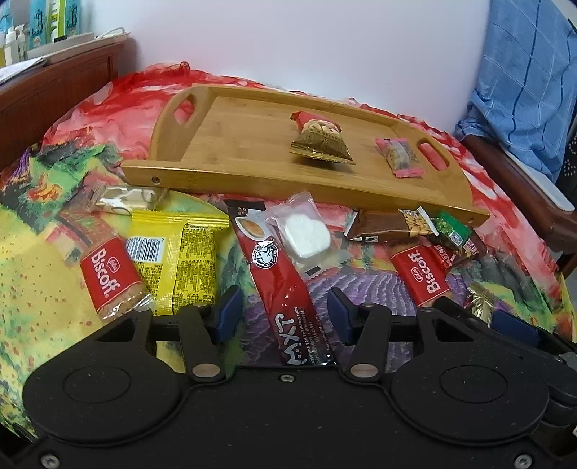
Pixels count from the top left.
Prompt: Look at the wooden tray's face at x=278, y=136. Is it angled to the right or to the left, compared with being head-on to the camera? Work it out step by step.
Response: Normal (right, down, forward): x=0.19, y=-0.69, z=-0.69
Result: To the right.

